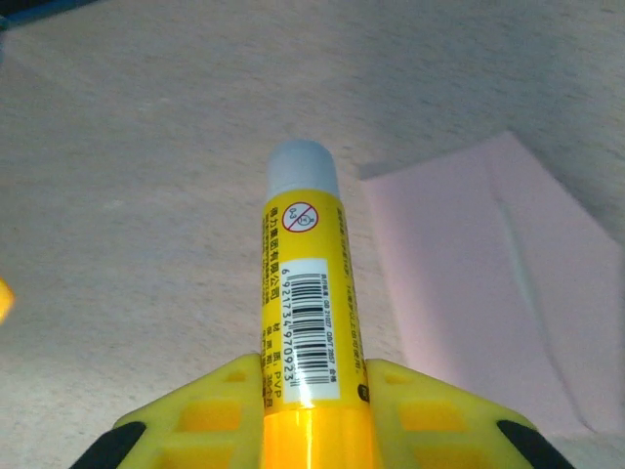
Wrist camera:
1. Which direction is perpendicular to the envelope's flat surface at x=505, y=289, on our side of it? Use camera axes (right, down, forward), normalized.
x=-0.37, y=-0.18, z=-0.91
